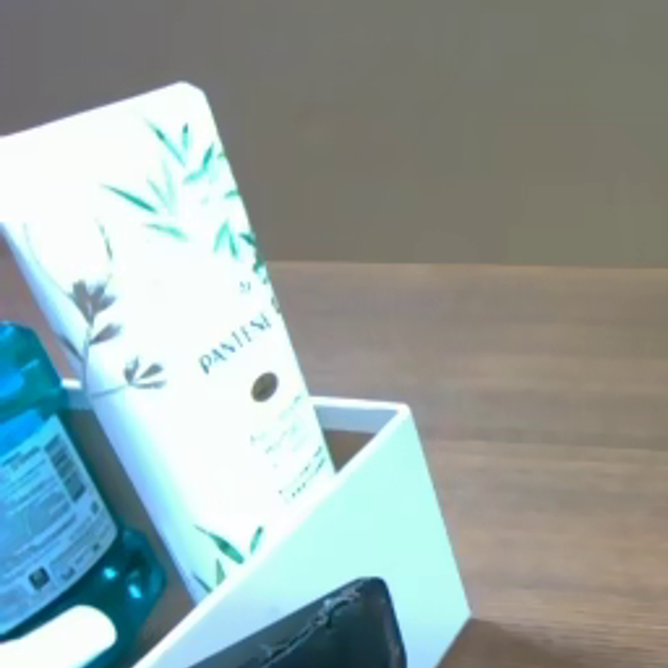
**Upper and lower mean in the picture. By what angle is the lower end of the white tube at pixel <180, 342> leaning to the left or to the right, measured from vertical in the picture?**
Right by 20°.

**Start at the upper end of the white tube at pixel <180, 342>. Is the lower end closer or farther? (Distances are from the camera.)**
Farther.

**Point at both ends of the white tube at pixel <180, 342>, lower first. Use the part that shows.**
<265, 572> and <88, 91>

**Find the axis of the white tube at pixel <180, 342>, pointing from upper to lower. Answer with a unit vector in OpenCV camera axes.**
(0.24, 0.93, 0.29)

